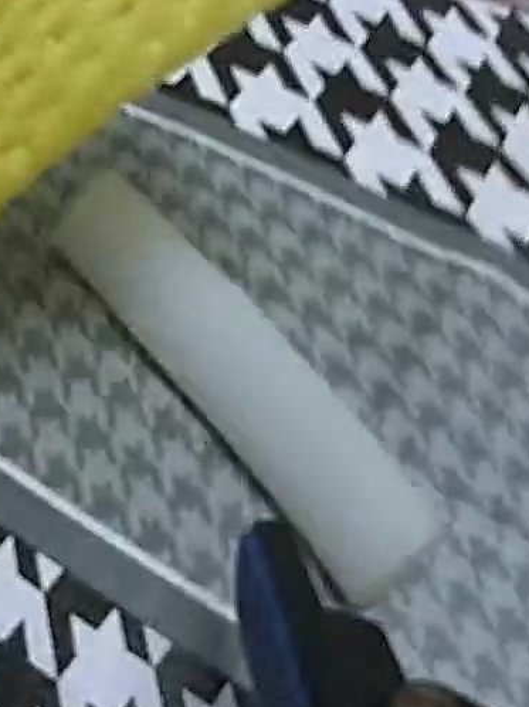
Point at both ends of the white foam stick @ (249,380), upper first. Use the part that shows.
(82,190) and (413,572)

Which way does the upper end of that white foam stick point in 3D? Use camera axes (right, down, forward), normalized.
(-0.63, -0.70, 0.35)

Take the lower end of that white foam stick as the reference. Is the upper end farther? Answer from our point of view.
Yes.

